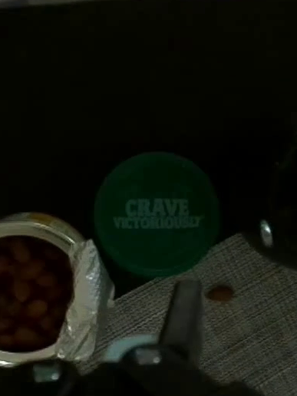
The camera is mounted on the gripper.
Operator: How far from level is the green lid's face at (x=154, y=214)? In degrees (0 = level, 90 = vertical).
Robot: 2 degrees.
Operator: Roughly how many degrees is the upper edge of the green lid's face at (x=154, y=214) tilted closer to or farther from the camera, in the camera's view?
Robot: 5 degrees closer.
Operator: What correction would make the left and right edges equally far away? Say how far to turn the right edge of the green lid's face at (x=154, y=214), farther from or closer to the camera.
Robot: Turn it 3 degrees closer to the camera.
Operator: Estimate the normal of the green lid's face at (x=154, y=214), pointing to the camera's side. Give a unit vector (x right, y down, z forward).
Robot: x=0.05, y=0.05, z=-1.00
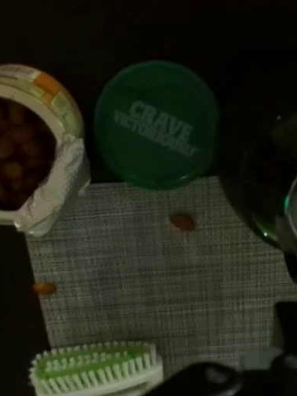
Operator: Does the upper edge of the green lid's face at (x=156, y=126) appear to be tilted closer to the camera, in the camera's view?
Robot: Yes.
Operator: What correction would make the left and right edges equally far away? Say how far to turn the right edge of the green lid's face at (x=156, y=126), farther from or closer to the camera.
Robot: Turn it 2 degrees farther from the camera.
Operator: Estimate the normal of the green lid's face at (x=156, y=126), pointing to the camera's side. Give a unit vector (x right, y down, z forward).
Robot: x=-0.05, y=0.36, z=-0.93
